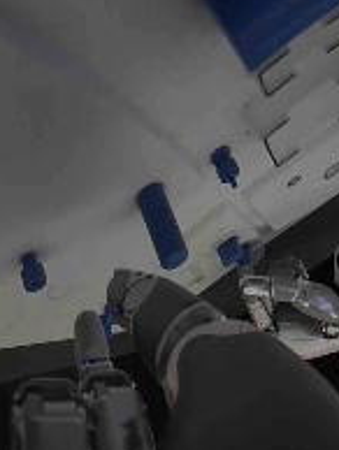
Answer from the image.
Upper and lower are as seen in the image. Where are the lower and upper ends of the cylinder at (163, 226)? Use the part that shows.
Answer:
(179, 265) and (145, 187)
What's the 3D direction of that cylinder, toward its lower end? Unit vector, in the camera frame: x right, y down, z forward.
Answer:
[0.45, 0.82, -0.36]
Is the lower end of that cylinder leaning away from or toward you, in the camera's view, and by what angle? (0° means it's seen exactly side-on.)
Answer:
22° toward.
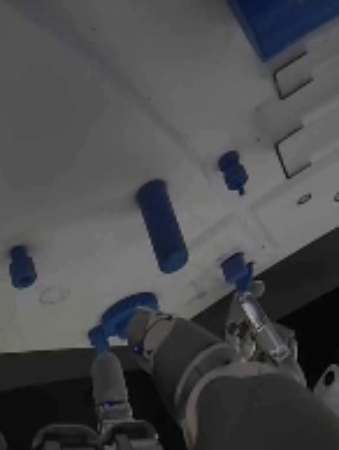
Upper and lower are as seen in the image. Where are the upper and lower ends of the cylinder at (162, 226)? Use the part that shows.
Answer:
(147, 183) and (177, 269)
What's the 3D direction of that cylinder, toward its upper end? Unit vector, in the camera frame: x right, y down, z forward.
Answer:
[-0.37, -0.84, 0.40]
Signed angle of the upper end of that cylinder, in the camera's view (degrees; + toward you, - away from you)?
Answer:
-24
